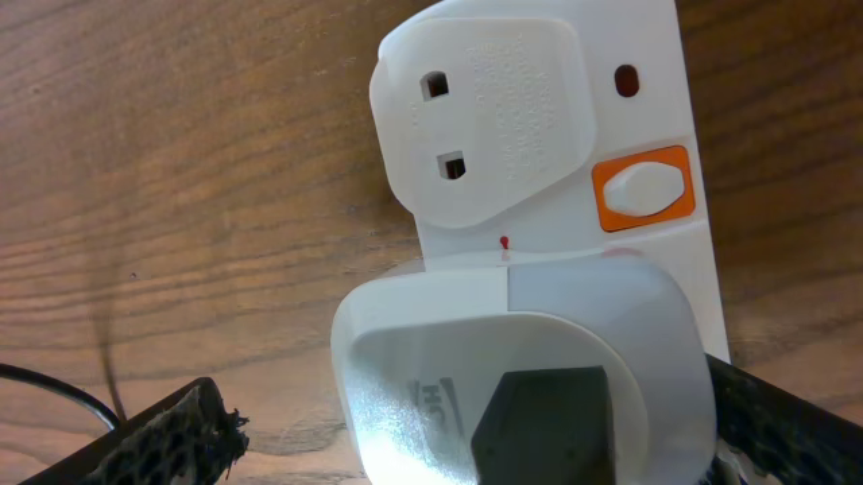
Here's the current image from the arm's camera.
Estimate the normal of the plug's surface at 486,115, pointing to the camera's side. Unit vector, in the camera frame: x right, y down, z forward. x=-0.27, y=0.17, z=-0.95
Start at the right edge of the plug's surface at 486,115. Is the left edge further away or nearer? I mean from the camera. Further away.
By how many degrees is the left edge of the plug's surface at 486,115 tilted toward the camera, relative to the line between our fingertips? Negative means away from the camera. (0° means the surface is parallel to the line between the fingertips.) -16
